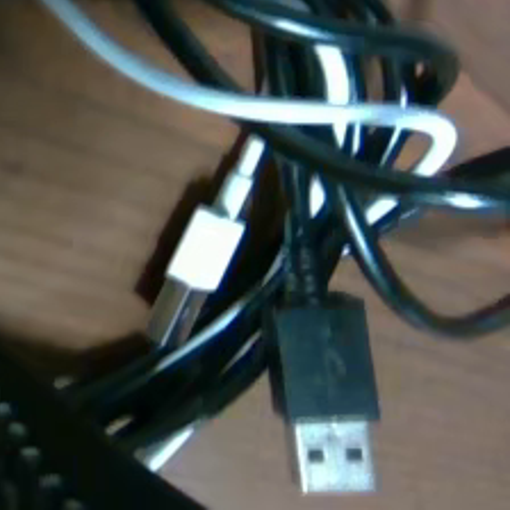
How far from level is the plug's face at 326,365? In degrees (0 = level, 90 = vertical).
36°.
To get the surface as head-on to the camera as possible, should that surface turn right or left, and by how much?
Turn it left by 30°.
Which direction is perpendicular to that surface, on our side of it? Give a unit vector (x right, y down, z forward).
[0.45, -0.01, -0.89]
